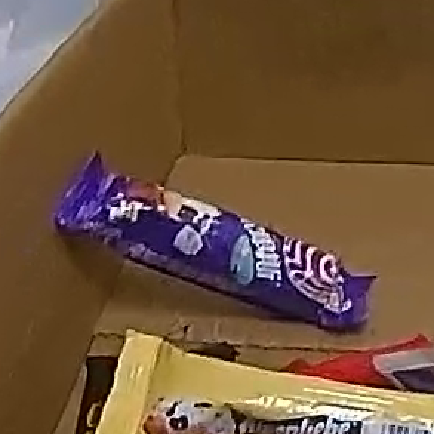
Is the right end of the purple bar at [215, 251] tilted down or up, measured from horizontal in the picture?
Down.
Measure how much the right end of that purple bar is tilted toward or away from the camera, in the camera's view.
Away by 5°.
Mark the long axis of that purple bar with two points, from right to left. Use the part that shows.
[372, 309] and [59, 191]
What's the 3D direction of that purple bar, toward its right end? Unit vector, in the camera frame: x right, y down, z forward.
(0.93, 0.35, 0.08)
